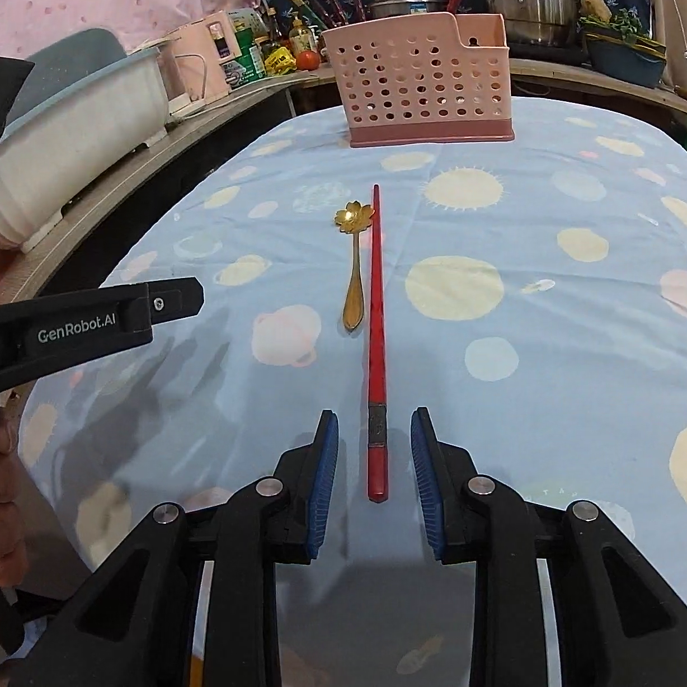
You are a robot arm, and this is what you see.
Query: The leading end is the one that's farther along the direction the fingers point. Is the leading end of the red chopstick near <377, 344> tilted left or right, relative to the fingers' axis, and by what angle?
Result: 0 deg.
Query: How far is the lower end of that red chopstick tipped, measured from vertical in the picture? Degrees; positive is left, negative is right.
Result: 0
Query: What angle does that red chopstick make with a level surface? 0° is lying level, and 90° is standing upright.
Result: 1 deg.
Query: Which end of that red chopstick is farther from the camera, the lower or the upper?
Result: Upper.
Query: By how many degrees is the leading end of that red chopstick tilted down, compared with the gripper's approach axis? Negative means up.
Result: -35
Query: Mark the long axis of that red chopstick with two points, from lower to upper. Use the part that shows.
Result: <377, 503> and <376, 184>
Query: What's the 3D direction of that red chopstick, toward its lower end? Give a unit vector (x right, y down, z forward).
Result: (-0.06, 0.78, -0.62)
